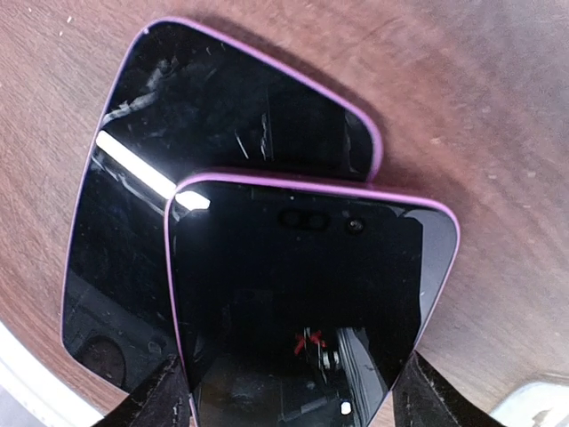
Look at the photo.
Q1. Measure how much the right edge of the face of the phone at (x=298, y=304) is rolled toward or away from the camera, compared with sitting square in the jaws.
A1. 0 degrees

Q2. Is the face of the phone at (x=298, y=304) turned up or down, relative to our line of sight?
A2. down

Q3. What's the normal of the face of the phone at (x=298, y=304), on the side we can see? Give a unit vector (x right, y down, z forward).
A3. (-0.02, 0.29, -0.96)

